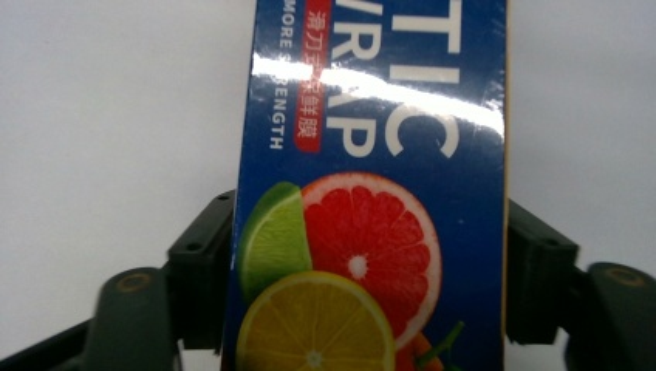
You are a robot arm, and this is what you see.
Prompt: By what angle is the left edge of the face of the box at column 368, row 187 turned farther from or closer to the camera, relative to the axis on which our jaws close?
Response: 2° farther from the camera

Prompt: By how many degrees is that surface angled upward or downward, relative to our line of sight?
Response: 6° upward

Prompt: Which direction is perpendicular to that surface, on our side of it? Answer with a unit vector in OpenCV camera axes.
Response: x=-0.03, y=-0.12, z=-0.99

